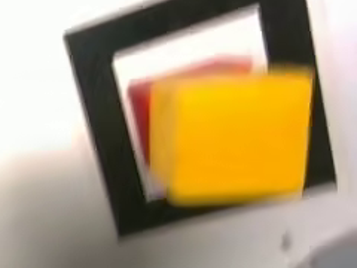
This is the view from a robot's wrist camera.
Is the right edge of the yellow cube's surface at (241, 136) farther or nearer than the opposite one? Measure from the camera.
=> Farther
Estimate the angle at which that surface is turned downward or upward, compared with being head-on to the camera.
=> Down by 14 degrees
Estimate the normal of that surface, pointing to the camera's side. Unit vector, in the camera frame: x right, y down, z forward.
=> x=0.25, y=0.21, z=-0.94
